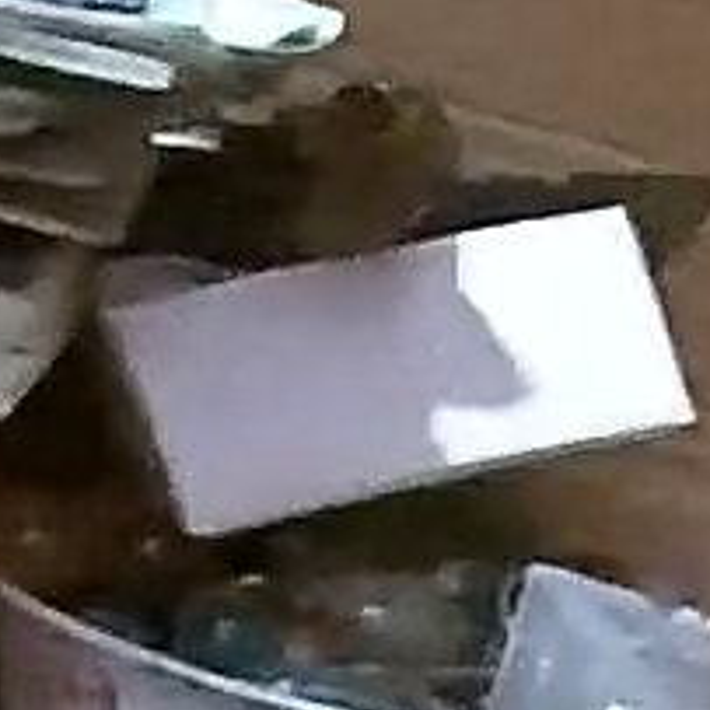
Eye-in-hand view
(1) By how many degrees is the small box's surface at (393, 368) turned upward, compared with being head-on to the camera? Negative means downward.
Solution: 5
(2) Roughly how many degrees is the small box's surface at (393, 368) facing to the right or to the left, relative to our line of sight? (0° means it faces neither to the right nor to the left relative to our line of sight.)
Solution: to the right by 12°
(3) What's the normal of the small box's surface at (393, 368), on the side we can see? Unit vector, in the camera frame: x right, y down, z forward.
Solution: x=0.20, y=-0.09, z=-0.98
